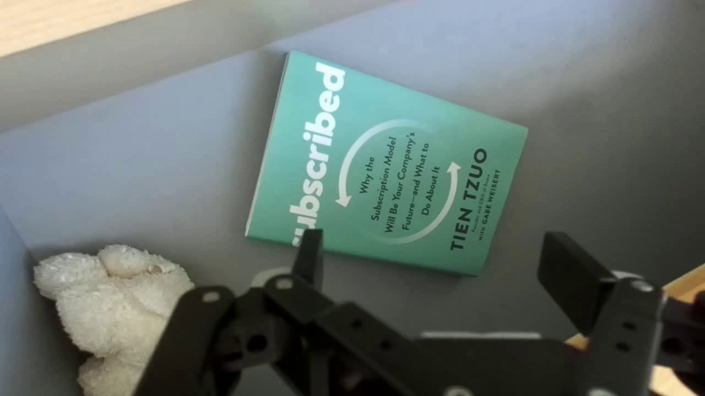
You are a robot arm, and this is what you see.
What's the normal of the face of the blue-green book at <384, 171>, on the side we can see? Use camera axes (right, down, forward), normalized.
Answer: (0.27, 0.22, -0.94)
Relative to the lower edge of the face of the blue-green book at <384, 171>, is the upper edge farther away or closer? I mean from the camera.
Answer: closer
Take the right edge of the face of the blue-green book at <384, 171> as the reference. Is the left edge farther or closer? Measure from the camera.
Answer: closer
